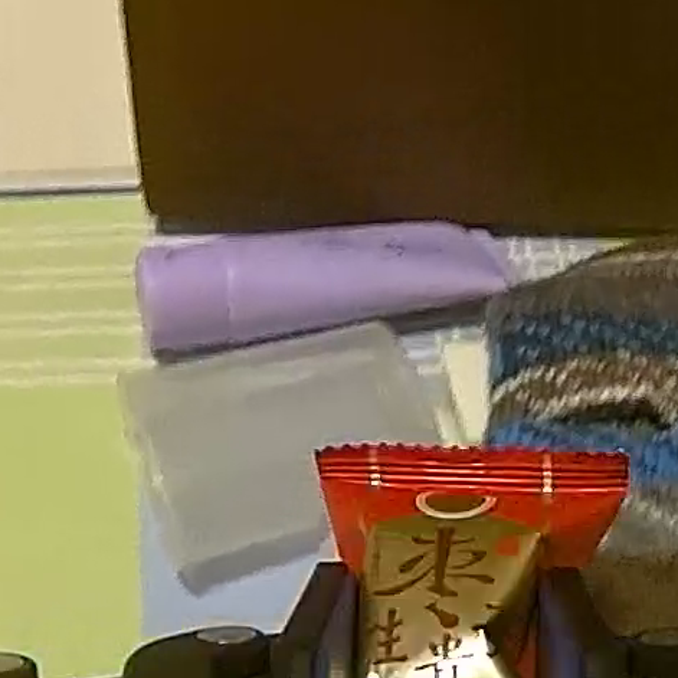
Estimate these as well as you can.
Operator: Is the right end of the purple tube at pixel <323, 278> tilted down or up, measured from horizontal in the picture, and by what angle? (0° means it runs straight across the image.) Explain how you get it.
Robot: Ends: right <508, 258>; left <139, 300>
Result: 7 degrees up
